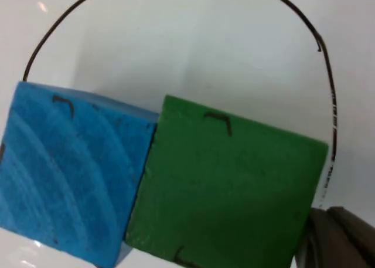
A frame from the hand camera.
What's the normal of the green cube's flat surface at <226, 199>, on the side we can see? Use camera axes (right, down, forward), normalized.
[-0.17, 0.00, -0.99]
